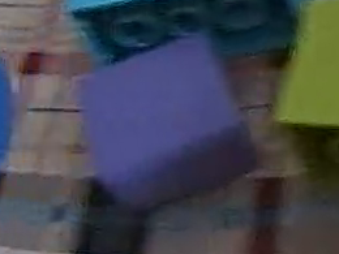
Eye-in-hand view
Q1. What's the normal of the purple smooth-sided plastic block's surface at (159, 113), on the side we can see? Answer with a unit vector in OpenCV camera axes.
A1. x=-0.32, y=-0.54, z=-0.78

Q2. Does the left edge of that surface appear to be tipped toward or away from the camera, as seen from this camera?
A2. Away

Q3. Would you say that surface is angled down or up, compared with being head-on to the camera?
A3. Up

